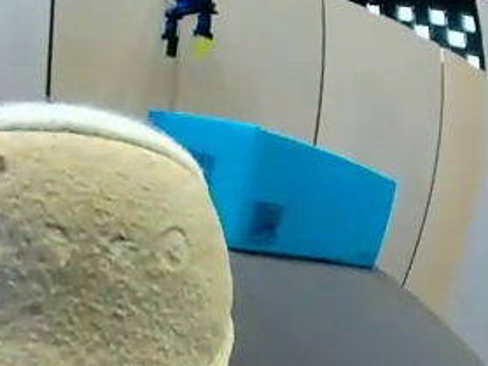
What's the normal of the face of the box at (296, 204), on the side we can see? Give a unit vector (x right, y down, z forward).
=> x=0.53, y=0.23, z=-0.82
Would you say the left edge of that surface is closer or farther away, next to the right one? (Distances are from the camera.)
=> closer
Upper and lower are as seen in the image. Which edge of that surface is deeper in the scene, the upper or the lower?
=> lower
